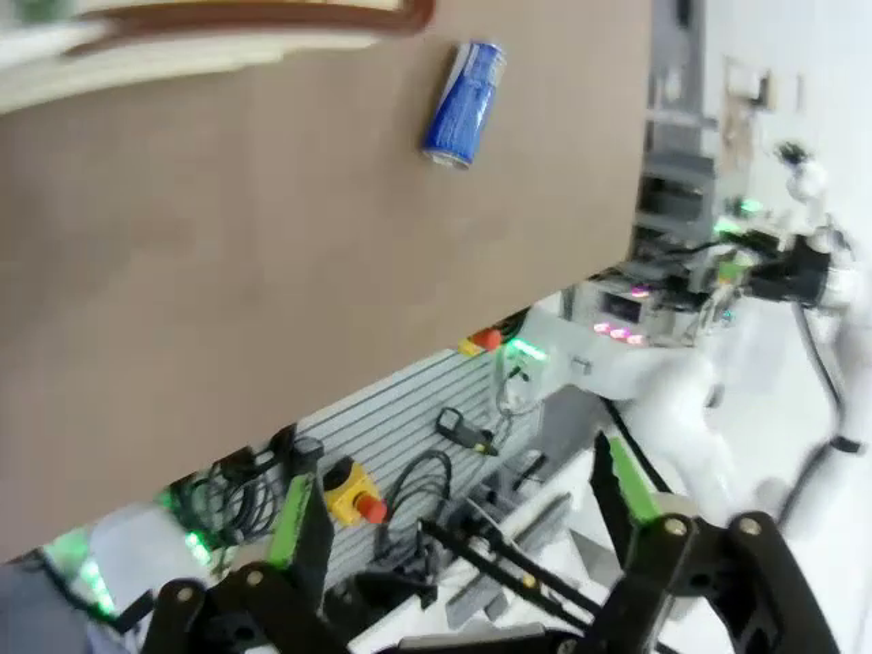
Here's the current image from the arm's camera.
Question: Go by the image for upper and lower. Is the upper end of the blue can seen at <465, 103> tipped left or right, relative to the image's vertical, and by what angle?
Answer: 19 degrees right

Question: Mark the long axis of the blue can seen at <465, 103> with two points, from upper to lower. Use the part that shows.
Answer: <486, 41> and <444, 164>

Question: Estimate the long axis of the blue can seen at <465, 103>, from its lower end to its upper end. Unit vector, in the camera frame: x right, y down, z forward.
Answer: (0.30, -0.94, -0.14)

